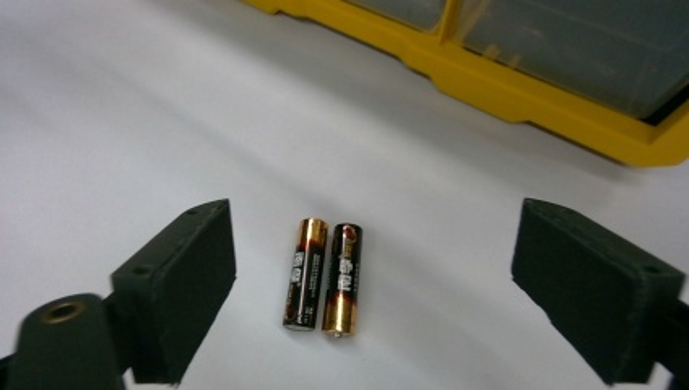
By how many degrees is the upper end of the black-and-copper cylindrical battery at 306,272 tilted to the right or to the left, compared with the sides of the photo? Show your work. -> Ends: upper 315,218; lower 298,330
Result: Right by 9 deg
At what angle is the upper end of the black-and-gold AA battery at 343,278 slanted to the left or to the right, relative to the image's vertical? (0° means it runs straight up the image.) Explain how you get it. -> Ends: upper 348,223; lower 338,337
Result: Right by 5 deg
